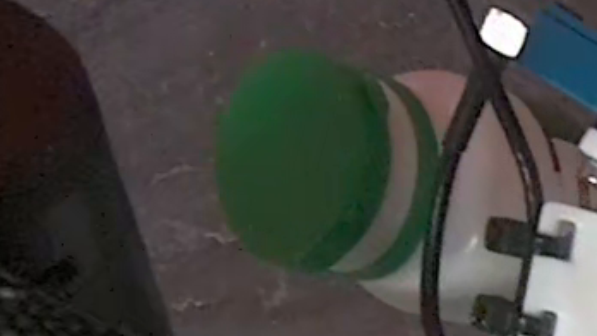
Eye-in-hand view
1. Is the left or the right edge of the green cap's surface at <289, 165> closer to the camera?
Right.
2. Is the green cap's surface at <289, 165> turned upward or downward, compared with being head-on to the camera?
Up.
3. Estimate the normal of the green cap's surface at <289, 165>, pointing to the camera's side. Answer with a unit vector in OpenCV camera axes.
x=-0.78, y=-0.16, z=-0.60
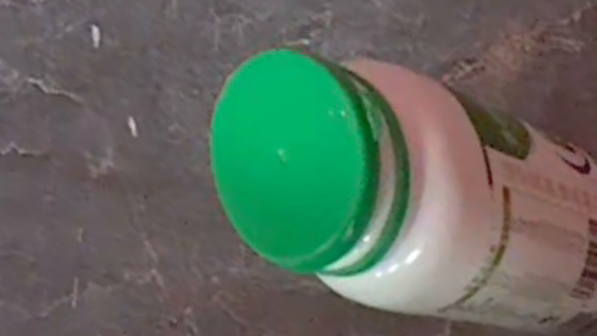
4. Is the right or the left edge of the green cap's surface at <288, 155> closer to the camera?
Right.
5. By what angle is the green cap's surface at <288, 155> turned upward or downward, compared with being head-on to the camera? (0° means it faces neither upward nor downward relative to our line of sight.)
7 degrees up.
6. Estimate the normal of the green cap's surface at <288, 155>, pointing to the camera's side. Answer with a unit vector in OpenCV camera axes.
x=-0.63, y=-0.09, z=-0.77
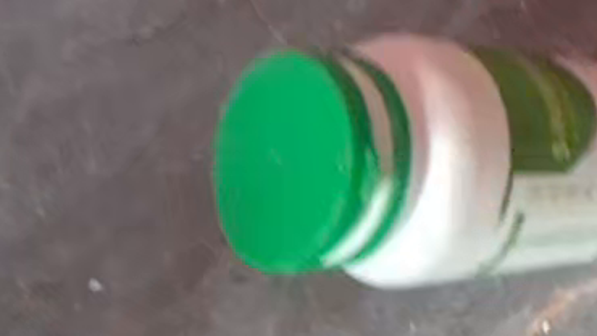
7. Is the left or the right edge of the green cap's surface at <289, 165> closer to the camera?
Right.
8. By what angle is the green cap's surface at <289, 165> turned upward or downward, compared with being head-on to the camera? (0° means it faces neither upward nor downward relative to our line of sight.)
3 degrees up.
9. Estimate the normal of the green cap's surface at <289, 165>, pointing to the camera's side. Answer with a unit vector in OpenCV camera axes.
x=-0.79, y=-0.03, z=-0.62
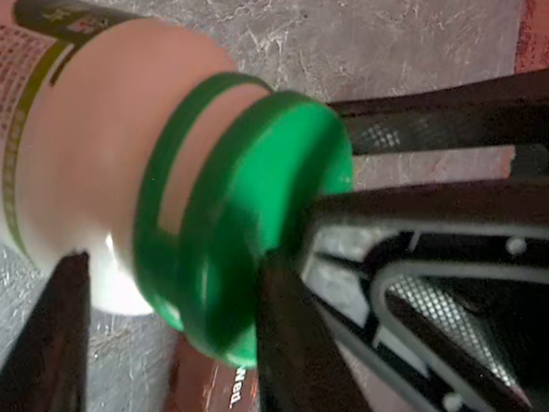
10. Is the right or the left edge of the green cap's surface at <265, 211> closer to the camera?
Left.
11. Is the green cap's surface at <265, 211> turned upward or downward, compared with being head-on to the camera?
Down.
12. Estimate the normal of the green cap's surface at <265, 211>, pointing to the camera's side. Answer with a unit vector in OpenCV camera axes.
x=0.75, y=0.30, z=-0.59
